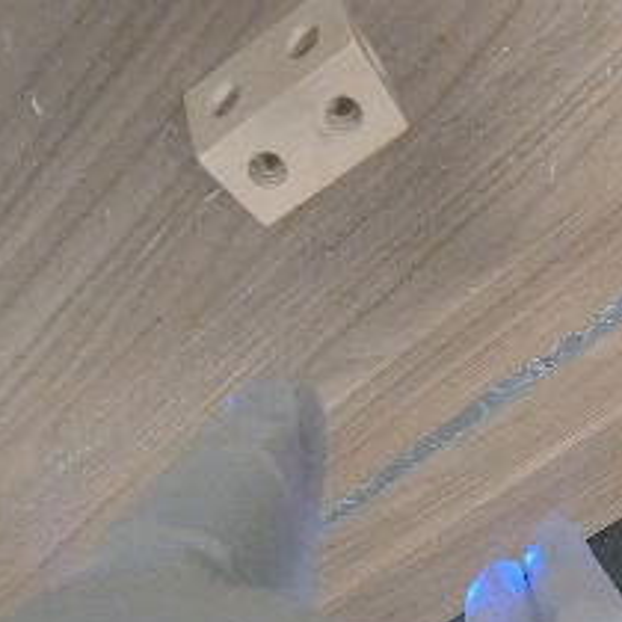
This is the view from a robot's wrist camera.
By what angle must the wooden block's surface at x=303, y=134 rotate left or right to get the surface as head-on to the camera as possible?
Turn it 5° left

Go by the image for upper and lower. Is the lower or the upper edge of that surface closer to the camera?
Upper

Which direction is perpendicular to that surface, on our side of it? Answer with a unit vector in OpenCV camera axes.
[0.10, 0.67, -0.73]

